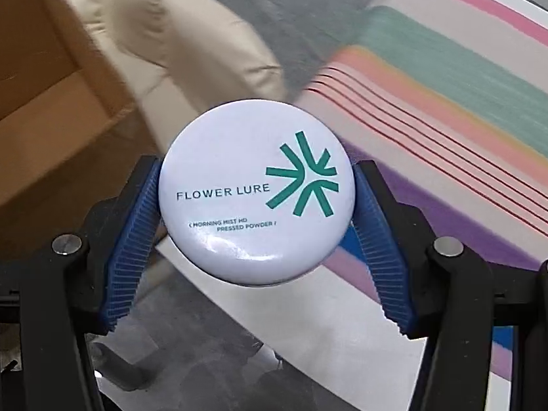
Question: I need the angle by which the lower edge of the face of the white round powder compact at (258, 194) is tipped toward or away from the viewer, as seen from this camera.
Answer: toward the viewer by 15°

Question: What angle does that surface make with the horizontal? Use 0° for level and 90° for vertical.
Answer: 6°

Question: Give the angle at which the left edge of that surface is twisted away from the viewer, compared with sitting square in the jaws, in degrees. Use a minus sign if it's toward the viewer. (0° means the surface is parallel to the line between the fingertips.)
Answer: 2

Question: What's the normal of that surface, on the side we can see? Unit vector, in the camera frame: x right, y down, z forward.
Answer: [0.01, -0.23, -0.97]

